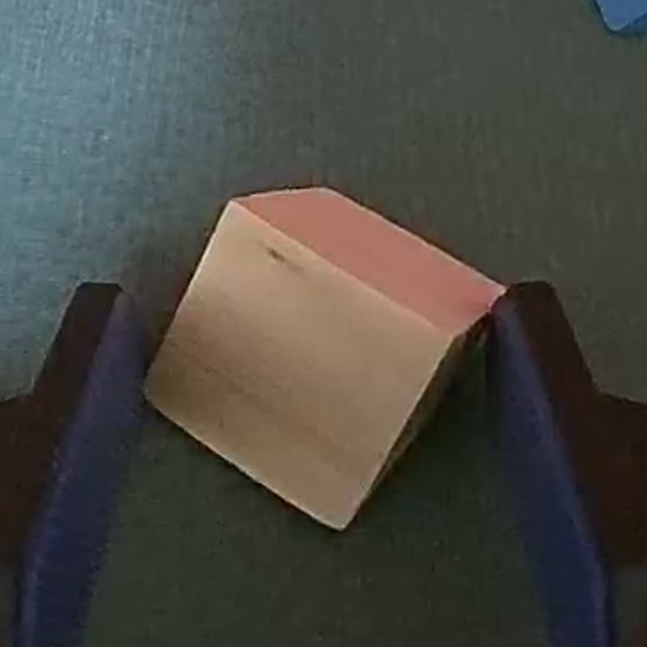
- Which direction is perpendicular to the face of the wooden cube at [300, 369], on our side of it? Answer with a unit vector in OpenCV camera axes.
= [-0.38, 0.32, -0.87]
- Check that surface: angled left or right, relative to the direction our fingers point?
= left
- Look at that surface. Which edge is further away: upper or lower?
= the lower edge
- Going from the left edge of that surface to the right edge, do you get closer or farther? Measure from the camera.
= closer
